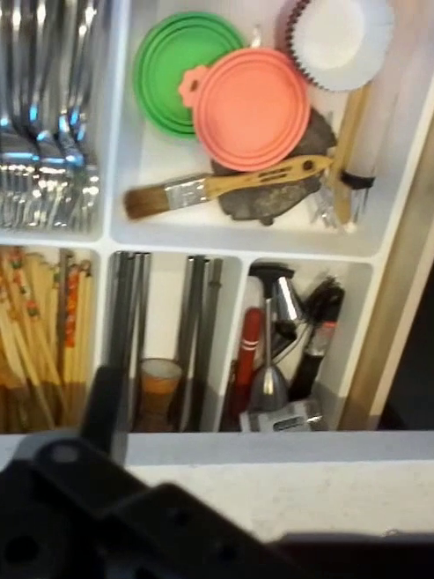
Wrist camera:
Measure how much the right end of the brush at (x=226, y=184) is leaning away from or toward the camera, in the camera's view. 6° away from the camera
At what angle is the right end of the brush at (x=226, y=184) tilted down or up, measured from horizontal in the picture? 12° up
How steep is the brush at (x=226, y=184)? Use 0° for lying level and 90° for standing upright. 4°
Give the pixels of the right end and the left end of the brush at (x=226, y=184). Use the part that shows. (x=331, y=162) and (x=125, y=206)
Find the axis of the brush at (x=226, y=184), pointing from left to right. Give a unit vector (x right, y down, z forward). (0.98, -0.20, 0.05)
